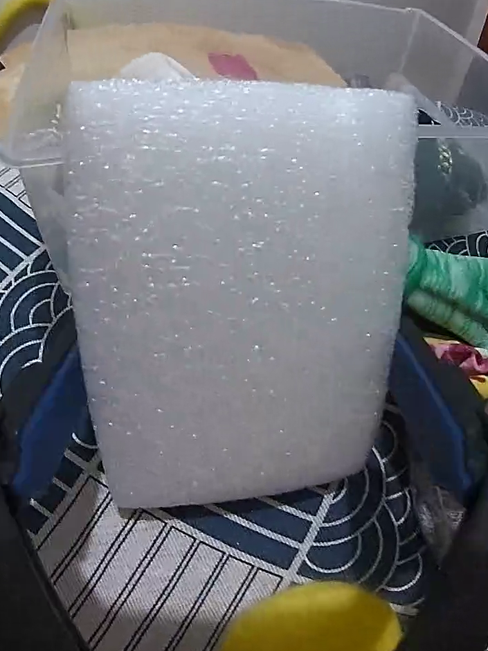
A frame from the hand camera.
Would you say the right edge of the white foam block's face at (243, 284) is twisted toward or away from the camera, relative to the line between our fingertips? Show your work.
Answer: Normal (right, down, forward): (0.21, 0.40, -0.89)
Line between the fingertips: (1.00, 0.00, 0.02)
Result: Away from the camera.
